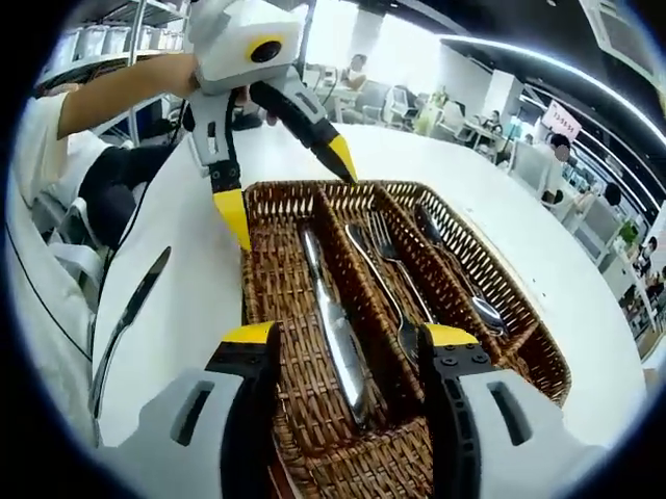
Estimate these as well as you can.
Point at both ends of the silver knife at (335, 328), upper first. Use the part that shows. (305, 228) and (370, 424)
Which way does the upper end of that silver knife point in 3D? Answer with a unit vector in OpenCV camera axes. [-0.27, -0.73, 0.63]
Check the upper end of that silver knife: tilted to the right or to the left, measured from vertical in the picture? To the left.
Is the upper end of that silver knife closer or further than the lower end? Further.
